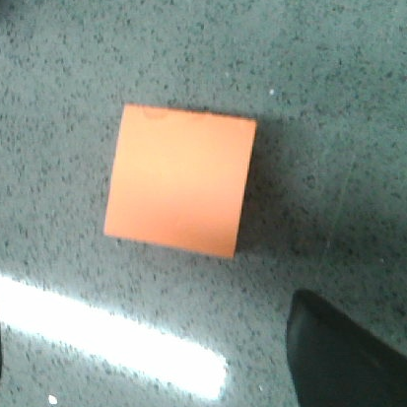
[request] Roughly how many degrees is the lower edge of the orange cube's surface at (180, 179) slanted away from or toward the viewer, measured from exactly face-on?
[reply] toward by 7°
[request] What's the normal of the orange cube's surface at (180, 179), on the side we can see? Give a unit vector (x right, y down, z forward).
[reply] [-0.06, -0.08, -1.00]
